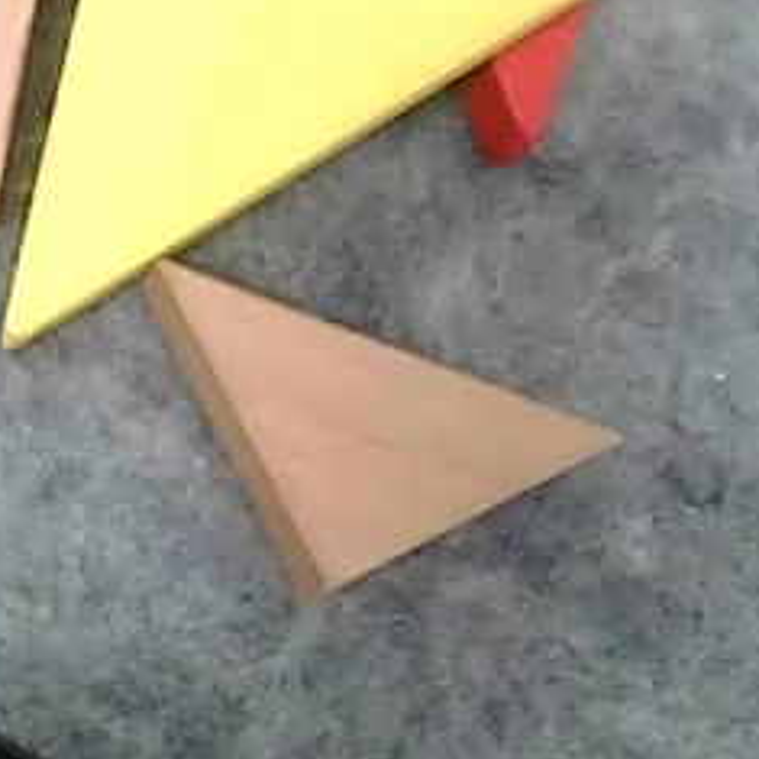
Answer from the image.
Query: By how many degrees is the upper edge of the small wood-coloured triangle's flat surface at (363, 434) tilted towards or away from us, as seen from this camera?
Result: away from us by 11 degrees
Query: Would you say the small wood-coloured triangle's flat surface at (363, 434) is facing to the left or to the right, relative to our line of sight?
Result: to the right
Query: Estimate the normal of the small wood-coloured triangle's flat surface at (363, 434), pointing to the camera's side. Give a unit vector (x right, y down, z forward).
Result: x=0.40, y=-0.20, z=-0.89
